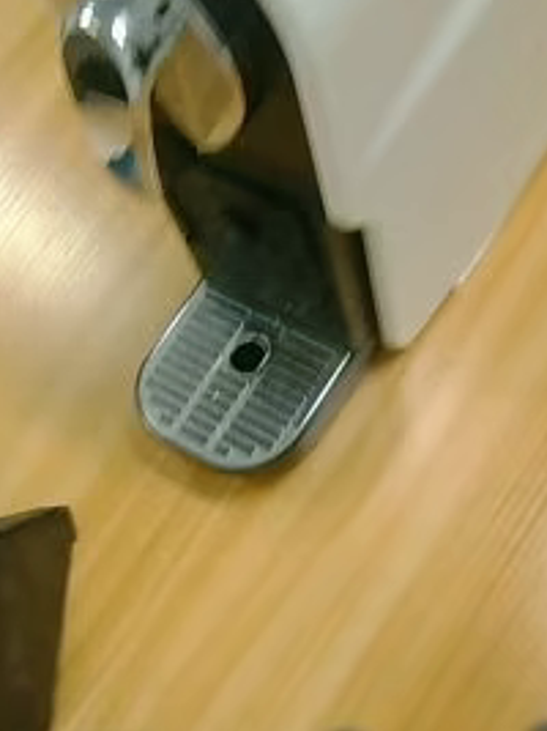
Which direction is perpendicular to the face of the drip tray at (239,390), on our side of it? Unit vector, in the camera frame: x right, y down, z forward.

[-0.21, -0.50, -0.84]

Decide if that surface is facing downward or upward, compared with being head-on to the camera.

Up

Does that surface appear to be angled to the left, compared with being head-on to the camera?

Yes

